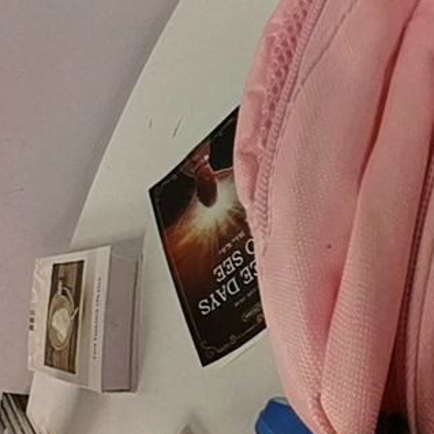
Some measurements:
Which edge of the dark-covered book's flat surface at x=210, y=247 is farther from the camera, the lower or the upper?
the upper edge

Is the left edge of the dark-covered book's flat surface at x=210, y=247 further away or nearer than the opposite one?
further away

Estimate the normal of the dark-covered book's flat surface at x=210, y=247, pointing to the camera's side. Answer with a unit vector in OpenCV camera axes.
x=-0.64, y=-0.30, z=-0.71

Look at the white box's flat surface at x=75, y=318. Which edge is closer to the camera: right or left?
the right edge

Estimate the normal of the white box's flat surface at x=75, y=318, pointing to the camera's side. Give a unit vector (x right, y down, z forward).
x=-0.71, y=-0.25, z=-0.66

